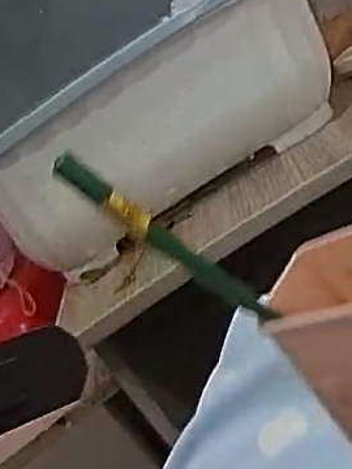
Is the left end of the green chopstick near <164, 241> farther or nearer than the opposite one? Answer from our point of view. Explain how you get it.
Ends: left <56, 158>; right <275, 321>
Axis, right to left (right, down, forward): x=-0.77, y=-0.55, z=-0.31
Result: nearer

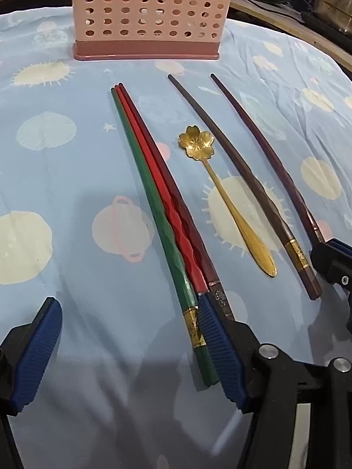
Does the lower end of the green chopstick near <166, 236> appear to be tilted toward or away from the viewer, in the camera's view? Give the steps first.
Ends: lower <211, 385>; upper <113, 88>
Axis, upper to lower (right, down, forward): x=0.30, y=0.84, z=-0.45
Result: toward

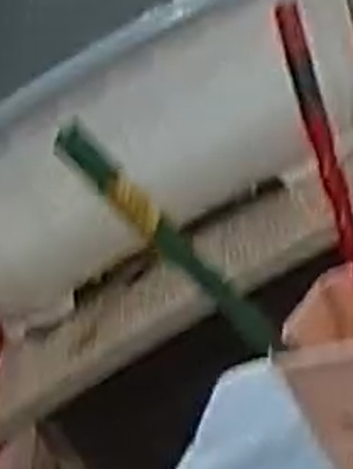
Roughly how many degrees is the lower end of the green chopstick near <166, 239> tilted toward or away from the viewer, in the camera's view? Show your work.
Ends: lower <277, 347>; upper <61, 129>
Axis, upper to lower (right, down, forward): x=0.70, y=0.65, z=0.31
Result: 18° away

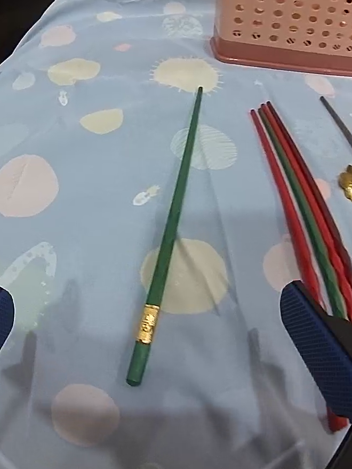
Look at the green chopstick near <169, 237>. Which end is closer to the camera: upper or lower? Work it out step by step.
Ends: upper <201, 87>; lower <131, 385>
Axis, lower to upper (right, down, forward): x=0.17, y=-0.81, z=0.56
Result: lower

